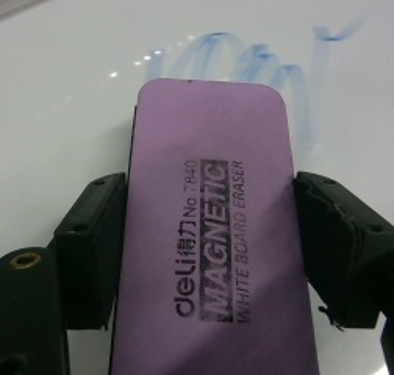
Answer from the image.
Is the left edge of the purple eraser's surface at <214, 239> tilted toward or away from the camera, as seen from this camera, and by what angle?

8° toward.

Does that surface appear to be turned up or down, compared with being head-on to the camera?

Up.

